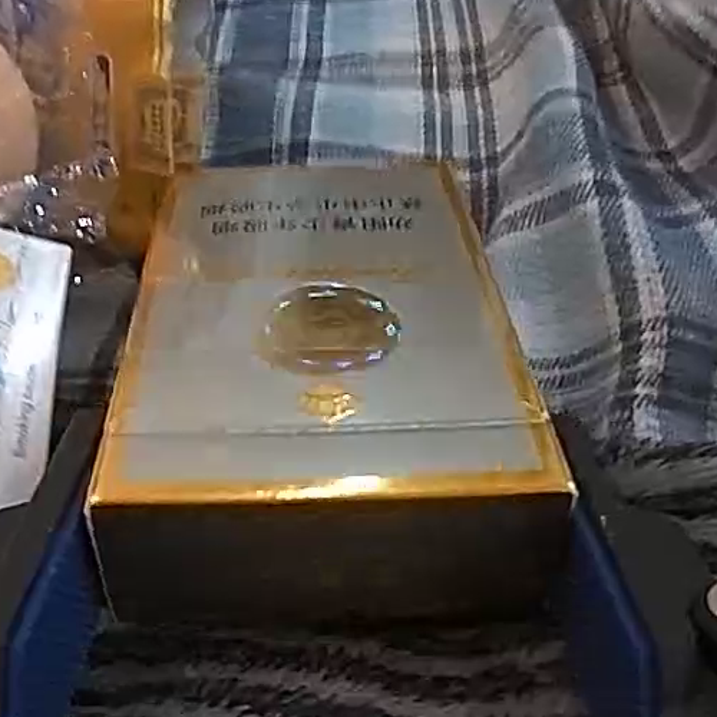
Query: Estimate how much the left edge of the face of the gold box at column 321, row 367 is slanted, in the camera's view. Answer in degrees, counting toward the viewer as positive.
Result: 2
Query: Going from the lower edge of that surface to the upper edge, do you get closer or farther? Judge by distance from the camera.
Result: farther
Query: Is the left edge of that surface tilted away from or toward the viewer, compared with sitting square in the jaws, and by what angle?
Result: toward by 1 degree
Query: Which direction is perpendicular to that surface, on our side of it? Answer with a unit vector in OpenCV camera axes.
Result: (0.04, -0.80, -0.60)
